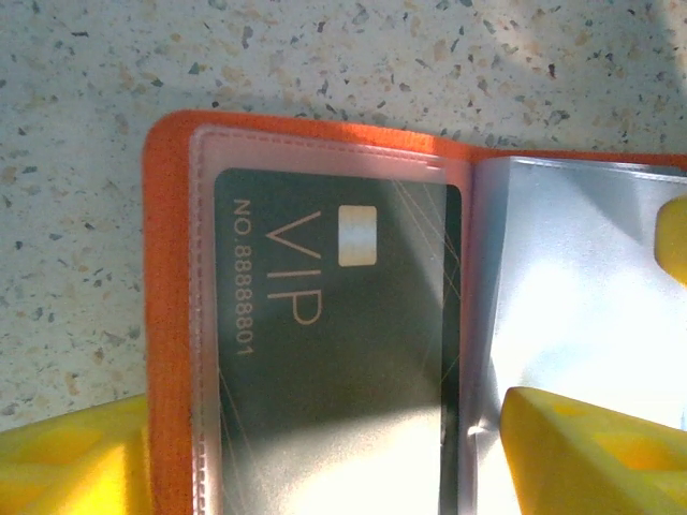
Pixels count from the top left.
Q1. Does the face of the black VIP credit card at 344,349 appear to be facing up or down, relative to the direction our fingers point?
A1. up

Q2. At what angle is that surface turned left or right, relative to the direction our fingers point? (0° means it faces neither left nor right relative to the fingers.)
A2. 31° right

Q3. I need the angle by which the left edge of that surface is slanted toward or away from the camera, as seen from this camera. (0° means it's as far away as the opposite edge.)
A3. 29° toward

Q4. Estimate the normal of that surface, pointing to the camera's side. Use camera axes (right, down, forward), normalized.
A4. [0.47, 0.06, -0.88]

